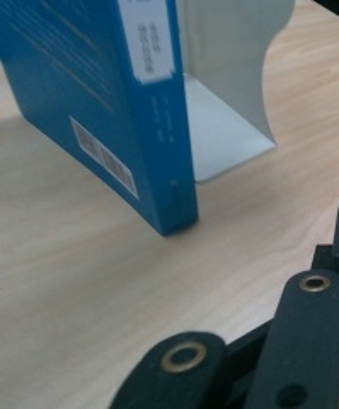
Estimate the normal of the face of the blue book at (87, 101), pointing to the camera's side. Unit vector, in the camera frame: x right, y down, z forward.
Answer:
x=-0.81, y=0.49, z=-0.33
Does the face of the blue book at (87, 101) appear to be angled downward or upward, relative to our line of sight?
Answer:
down
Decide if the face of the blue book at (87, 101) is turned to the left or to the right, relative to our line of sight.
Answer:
left
